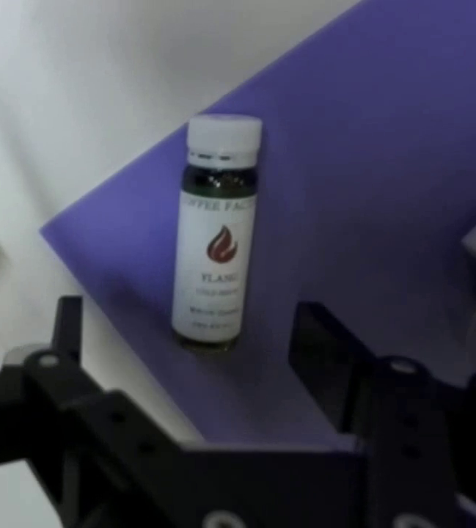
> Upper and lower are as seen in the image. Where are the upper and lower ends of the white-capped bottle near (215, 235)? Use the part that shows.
(226, 114) and (204, 352)
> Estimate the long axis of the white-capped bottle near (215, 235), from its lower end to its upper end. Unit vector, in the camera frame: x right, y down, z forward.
(0.10, -0.94, -0.33)
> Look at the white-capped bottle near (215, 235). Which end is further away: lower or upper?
the lower end
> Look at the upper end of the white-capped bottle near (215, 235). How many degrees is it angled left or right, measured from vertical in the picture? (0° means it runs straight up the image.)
right by 5 degrees
